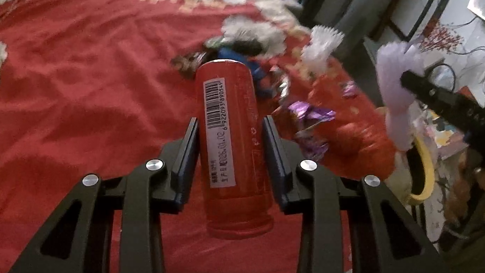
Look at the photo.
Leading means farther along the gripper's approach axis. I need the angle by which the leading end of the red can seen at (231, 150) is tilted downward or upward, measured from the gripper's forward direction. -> 47° upward
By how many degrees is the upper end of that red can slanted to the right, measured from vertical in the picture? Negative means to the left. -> -6
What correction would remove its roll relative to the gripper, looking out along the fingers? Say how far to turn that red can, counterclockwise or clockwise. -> turn it 8° clockwise
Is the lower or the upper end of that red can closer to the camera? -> the lower end
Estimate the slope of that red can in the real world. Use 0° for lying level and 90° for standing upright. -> 18°
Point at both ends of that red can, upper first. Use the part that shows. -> (222, 59) and (241, 239)
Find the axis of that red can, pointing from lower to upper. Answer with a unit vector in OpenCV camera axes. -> x=-0.12, y=-0.98, z=0.18
